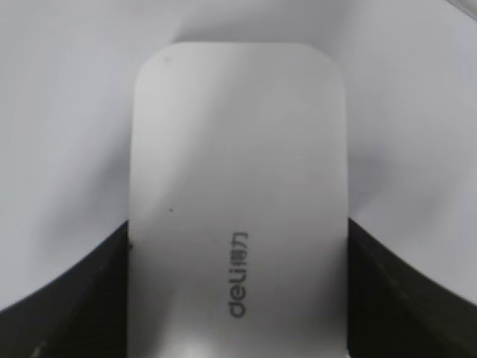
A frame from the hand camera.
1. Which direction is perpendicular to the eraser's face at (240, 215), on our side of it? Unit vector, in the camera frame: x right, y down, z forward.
(0.00, -0.07, -1.00)
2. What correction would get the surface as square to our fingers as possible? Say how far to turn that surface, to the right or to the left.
turn it 1 deg right
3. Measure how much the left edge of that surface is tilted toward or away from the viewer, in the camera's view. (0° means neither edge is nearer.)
0 deg
